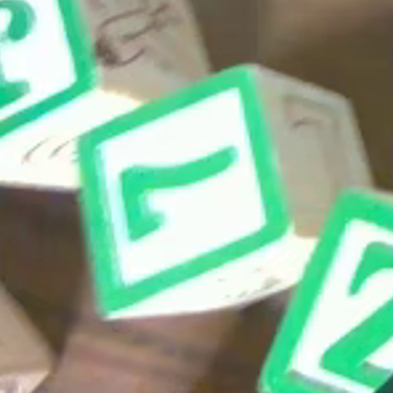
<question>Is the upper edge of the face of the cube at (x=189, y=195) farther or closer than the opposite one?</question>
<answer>Farther.</answer>
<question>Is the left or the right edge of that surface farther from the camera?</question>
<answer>Left.</answer>
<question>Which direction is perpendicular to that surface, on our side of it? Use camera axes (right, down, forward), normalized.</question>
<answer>x=-0.59, y=-0.14, z=-0.80</answer>
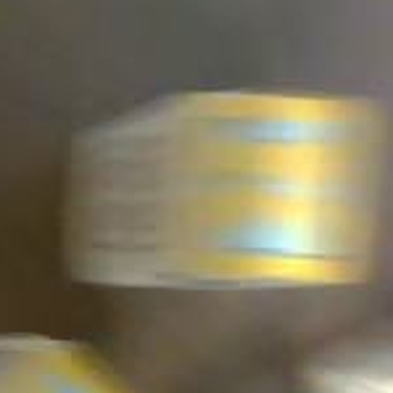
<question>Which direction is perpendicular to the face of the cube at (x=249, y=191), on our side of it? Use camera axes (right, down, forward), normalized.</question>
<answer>x=0.60, y=-0.09, z=-0.80</answer>
